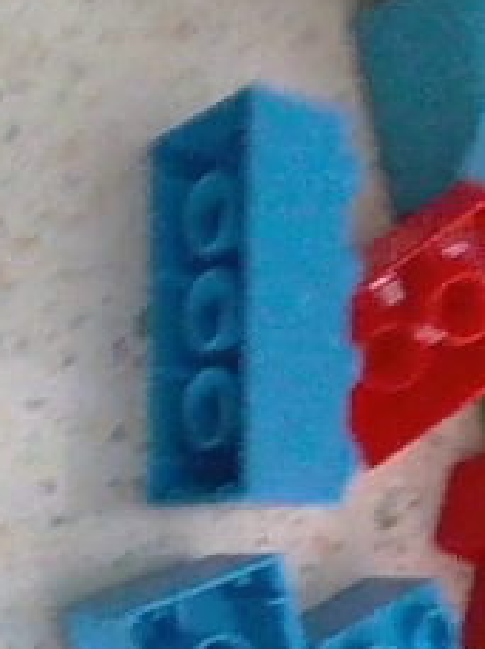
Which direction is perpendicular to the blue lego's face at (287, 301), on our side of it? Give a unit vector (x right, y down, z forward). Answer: x=0.55, y=-0.16, z=-0.82
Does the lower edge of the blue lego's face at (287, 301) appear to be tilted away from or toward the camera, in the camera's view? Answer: Toward the camera
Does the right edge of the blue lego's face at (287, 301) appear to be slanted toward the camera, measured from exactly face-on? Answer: No
